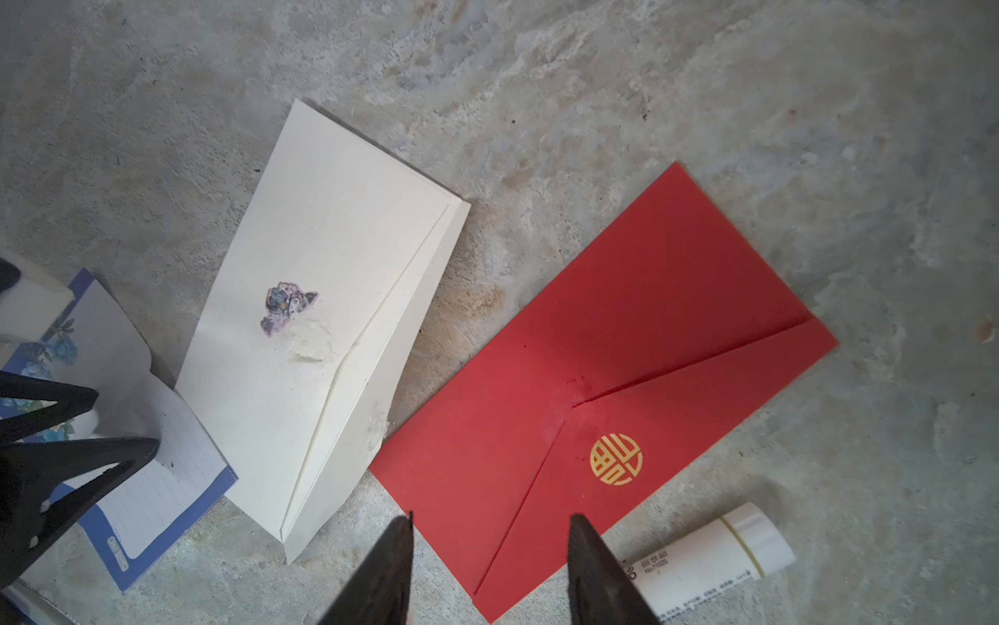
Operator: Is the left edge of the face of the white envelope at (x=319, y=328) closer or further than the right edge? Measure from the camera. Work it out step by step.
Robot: Normal (right, down, forward): x=-0.11, y=-0.02, z=-0.99
Result: further
